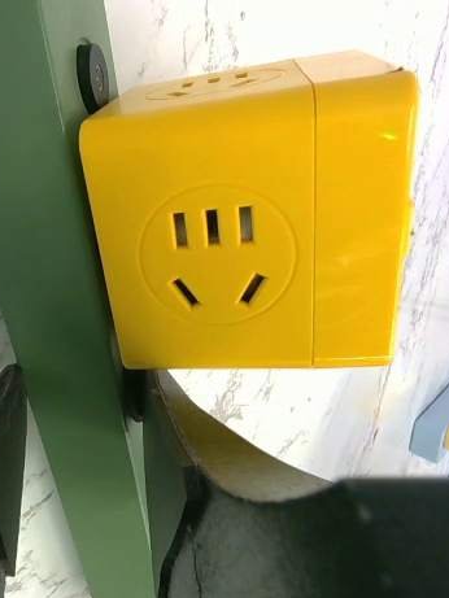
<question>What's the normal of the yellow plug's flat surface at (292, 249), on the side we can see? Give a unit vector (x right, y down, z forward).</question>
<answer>x=-0.04, y=0.49, z=-0.87</answer>
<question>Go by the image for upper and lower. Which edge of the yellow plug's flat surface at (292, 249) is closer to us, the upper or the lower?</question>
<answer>the upper edge</answer>
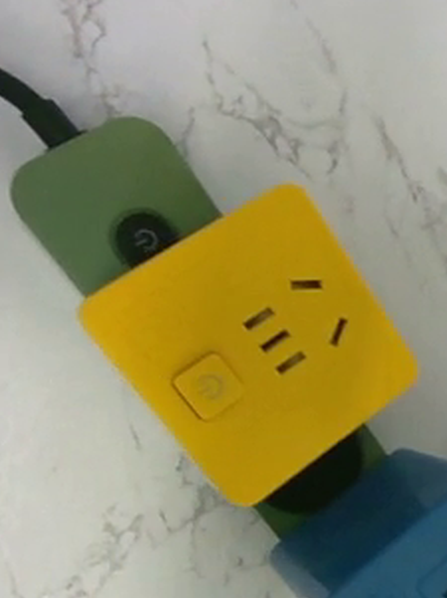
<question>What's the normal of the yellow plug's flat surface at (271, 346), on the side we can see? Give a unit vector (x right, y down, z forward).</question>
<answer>x=0.12, y=-0.08, z=-0.99</answer>
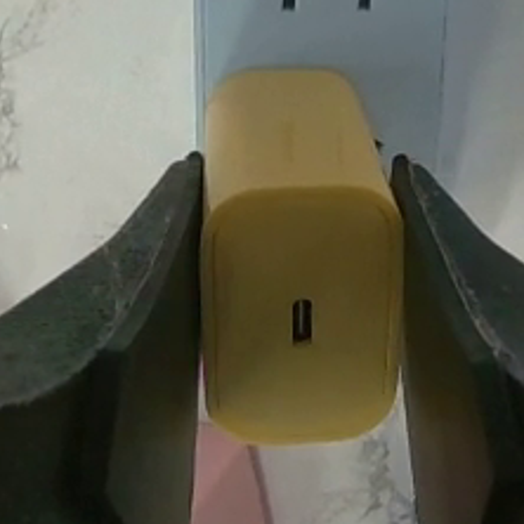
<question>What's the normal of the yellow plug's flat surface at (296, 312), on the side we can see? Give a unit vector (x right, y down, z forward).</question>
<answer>x=0.01, y=0.47, z=-0.88</answer>
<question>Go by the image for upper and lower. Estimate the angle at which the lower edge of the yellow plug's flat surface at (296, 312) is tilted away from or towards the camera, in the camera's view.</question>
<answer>31° away from the camera</answer>
